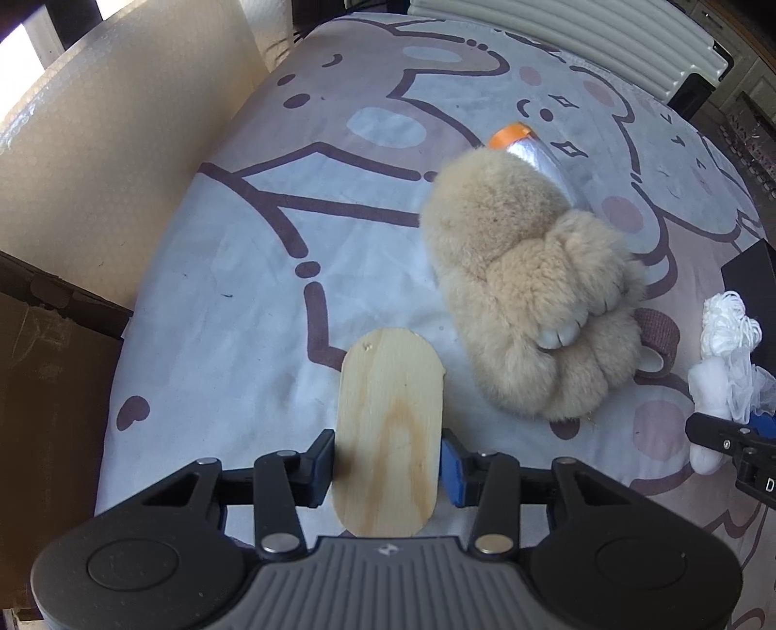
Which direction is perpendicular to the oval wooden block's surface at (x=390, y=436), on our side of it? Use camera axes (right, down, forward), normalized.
x=-0.02, y=-0.32, z=-0.95
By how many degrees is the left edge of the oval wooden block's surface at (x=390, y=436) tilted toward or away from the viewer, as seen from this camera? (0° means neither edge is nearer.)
Away by 1 deg.
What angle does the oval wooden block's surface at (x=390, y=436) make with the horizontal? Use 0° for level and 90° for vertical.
5 deg.
